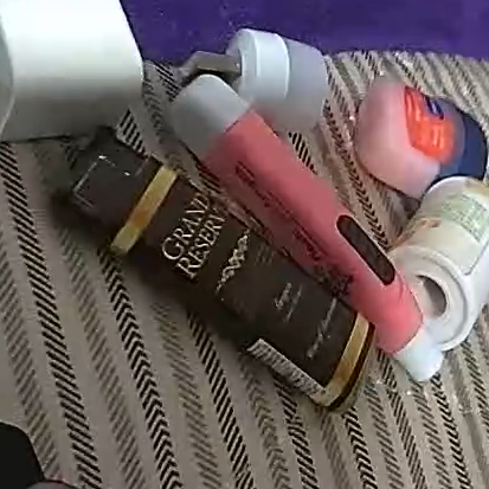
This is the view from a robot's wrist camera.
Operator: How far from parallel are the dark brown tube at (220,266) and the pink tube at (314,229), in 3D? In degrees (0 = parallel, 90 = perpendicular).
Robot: 10°
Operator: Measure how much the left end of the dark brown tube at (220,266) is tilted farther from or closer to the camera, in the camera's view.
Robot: 10° closer
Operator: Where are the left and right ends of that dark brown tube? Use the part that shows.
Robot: (77,151) and (356,386)
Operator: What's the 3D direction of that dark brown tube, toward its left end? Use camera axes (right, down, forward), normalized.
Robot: (-0.77, -0.62, -0.16)
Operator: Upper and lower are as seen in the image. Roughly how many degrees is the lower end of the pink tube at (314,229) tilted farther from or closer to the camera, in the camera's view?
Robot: 5° farther
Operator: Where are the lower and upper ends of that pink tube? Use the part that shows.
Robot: (440,369) and (177,97)
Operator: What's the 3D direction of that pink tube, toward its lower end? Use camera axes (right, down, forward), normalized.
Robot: (0.72, 0.69, 0.02)
